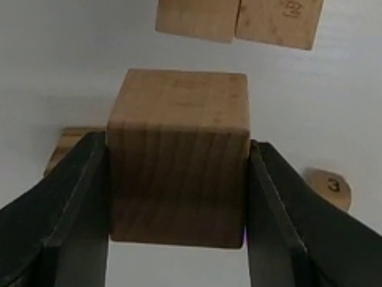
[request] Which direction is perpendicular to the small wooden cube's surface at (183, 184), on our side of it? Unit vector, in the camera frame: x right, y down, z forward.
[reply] x=-0.10, y=0.46, z=-0.88
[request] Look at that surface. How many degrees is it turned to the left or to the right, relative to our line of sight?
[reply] 8° left
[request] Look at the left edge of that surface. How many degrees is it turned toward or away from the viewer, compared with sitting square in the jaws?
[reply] 7° away
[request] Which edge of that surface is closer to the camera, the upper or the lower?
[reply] upper
